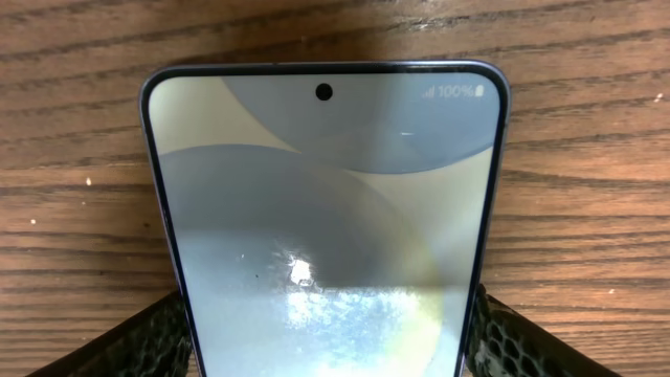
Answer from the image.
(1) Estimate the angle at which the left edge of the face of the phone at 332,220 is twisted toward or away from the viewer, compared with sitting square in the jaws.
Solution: toward by 1 deg
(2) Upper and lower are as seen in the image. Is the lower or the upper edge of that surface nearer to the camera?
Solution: upper
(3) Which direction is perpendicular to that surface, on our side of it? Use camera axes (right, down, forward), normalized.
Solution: (0.01, 0.38, -0.93)
